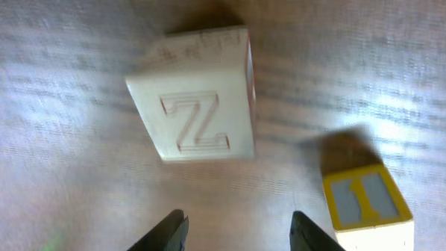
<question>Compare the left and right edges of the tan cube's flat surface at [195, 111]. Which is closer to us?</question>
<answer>The right edge.</answer>
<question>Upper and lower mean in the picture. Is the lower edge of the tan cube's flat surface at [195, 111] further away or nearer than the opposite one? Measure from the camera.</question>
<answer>Further away.</answer>
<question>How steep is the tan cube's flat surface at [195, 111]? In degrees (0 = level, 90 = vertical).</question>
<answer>2°.</answer>
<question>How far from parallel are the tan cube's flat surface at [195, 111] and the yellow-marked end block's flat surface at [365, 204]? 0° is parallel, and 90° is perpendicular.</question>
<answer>88°.</answer>
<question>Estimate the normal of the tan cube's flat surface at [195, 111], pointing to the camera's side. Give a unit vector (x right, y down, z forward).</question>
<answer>(-0.08, 0.61, -0.79)</answer>
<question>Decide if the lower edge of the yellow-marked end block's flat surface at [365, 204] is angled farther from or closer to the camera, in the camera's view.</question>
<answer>Closer to the camera.</answer>
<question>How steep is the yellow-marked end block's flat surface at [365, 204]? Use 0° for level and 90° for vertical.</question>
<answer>89°.</answer>
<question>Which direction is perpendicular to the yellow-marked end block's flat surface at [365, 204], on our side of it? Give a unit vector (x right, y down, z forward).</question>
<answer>(-0.42, -0.72, -0.55)</answer>
